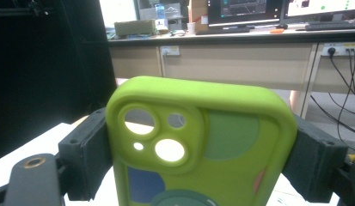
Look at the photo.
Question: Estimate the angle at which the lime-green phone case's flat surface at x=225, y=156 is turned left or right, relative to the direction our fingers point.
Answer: 7° left

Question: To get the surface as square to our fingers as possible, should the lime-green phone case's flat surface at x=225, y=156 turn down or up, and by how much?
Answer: turn it 3° up

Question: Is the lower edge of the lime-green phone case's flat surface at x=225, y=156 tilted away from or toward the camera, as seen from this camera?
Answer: away from the camera

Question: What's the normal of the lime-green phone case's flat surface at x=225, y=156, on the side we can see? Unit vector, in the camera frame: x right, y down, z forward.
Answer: [-0.09, 0.36, -0.93]

